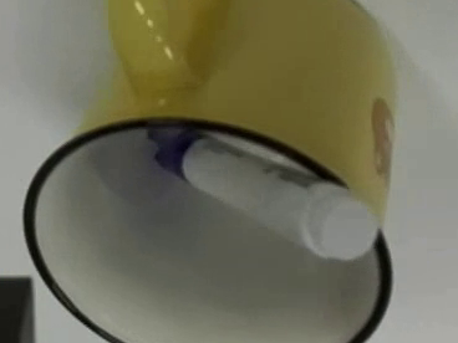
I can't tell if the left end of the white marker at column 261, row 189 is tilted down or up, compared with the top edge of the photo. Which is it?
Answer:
Up.
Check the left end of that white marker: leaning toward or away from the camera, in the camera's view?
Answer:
Away.
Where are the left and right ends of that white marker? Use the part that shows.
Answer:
column 152, row 138 and column 374, row 243
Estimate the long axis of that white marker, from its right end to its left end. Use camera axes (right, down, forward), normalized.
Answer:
x=-0.34, y=-0.16, z=0.93
